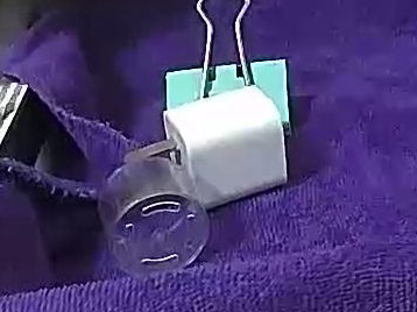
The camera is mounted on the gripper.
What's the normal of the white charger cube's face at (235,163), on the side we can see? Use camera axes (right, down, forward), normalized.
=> (0.26, 0.38, -0.89)
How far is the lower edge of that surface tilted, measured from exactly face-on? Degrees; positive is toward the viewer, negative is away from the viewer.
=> -24
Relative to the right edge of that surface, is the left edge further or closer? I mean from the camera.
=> Closer
